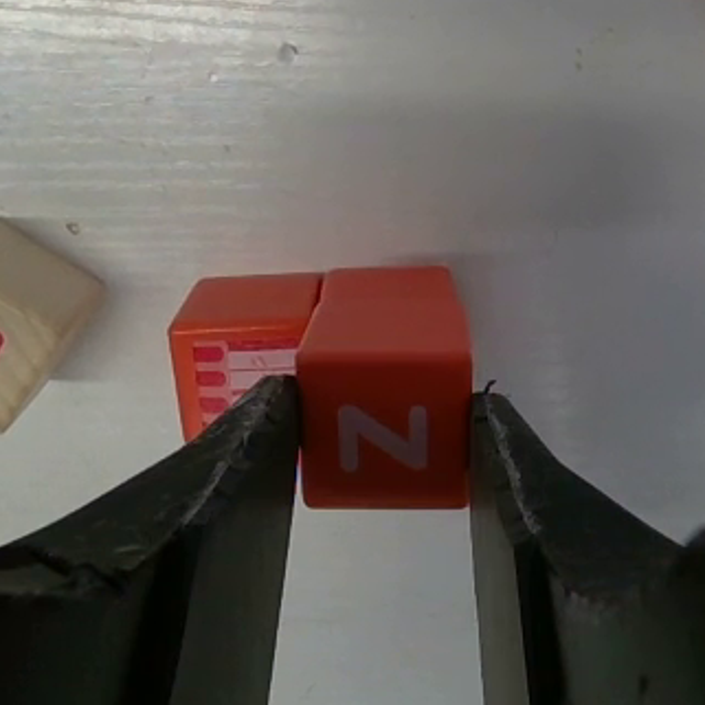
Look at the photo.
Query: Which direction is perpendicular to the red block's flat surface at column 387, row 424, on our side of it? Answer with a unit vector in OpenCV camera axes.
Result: x=0.00, y=0.33, z=-0.94
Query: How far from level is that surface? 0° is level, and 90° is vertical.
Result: 4 degrees
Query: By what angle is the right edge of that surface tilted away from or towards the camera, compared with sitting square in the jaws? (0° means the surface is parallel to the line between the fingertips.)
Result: Away by 5 degrees
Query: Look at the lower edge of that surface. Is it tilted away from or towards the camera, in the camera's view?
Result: Away
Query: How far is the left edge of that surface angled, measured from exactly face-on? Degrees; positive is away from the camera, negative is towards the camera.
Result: -3
